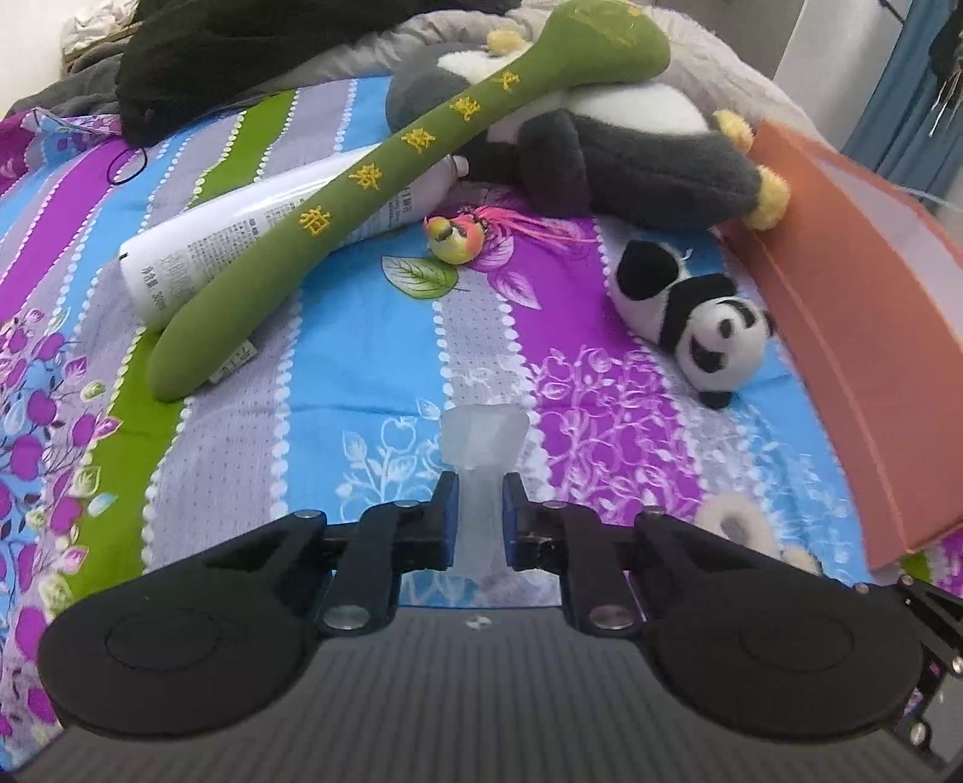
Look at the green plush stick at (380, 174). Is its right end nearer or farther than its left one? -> farther
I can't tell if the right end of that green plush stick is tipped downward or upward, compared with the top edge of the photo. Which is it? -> up
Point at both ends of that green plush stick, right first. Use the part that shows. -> (649, 11) and (156, 398)
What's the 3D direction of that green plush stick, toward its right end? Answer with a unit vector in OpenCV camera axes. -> (0.67, -0.72, 0.17)
